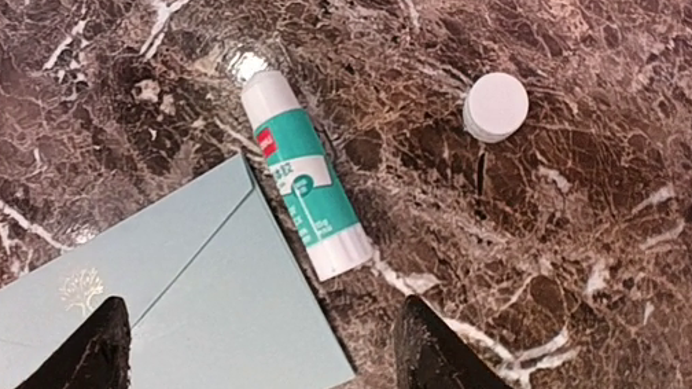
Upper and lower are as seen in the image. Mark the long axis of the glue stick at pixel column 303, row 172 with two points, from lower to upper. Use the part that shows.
column 348, row 270 and column 257, row 73
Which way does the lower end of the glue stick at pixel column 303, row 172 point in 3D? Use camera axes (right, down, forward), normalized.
(0.43, 0.90, -0.09)
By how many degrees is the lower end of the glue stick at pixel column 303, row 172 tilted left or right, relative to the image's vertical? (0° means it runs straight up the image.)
25° right
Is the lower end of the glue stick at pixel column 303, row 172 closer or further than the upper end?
closer
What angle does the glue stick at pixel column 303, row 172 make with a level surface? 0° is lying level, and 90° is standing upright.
0°
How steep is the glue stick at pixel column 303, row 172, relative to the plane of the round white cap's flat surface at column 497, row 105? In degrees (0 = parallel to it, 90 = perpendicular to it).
0°
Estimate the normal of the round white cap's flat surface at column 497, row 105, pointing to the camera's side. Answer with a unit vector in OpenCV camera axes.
(-0.21, 0.00, -0.98)
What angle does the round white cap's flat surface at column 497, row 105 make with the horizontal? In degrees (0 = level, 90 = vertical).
3°
